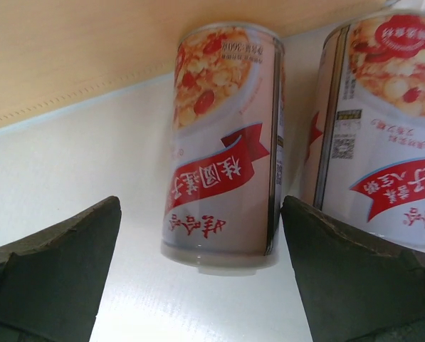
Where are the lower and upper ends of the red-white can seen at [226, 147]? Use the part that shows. [218, 265] and [234, 22]
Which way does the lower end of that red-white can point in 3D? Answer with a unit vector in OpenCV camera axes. [-0.07, 0.99, -0.08]
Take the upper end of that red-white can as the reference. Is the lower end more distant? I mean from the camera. no
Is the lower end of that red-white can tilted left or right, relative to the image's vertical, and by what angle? left by 4°
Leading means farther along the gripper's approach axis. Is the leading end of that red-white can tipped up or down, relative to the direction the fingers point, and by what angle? up by 34°
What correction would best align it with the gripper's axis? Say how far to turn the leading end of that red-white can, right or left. turn it left by 5°
